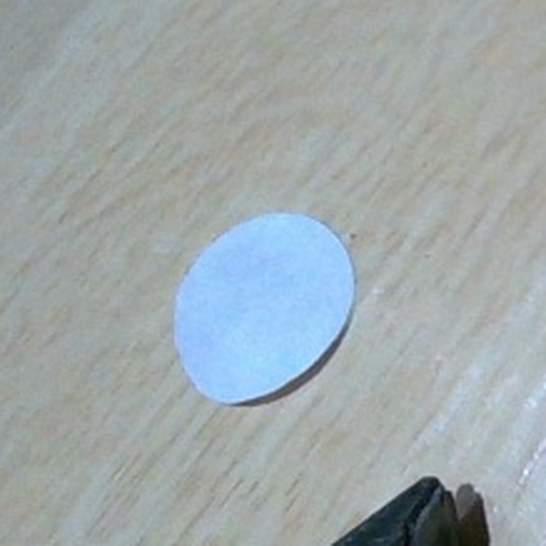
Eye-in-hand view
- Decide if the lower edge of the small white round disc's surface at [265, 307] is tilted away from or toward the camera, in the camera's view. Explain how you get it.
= Normal (right, down, forward): (-0.60, -0.39, -0.70)
Result: Toward
